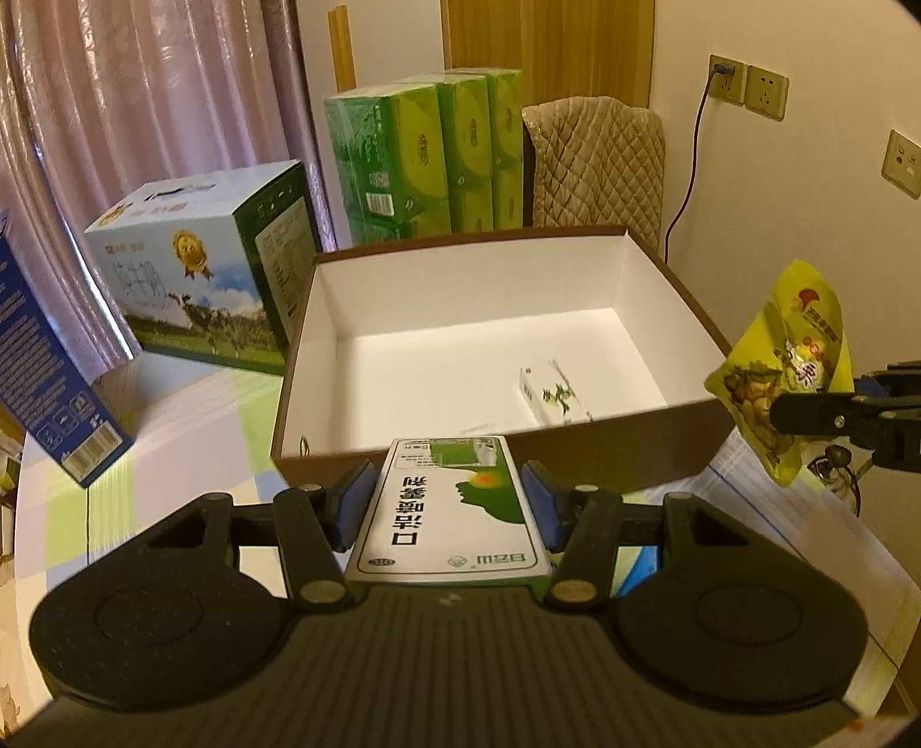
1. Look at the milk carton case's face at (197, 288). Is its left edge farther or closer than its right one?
Farther.
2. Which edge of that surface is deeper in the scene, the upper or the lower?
Lower.
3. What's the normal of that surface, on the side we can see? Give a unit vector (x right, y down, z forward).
x=-0.21, y=0.71, z=-0.68
